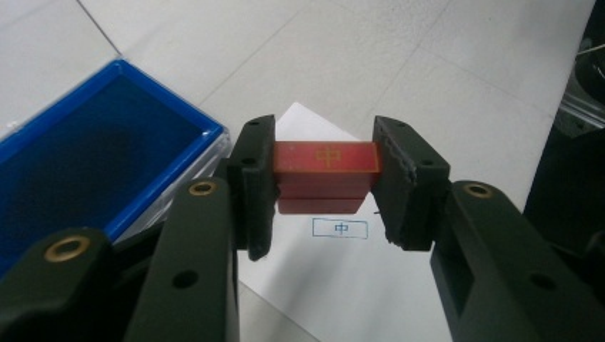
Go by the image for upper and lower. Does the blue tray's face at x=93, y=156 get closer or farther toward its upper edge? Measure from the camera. farther
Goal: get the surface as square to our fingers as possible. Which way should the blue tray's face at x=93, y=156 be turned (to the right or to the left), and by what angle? turn it 6 degrees to the left
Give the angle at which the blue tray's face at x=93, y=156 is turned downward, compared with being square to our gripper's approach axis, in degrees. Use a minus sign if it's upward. -44
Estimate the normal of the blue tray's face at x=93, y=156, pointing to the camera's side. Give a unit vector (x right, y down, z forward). [0.08, -0.44, -0.90]
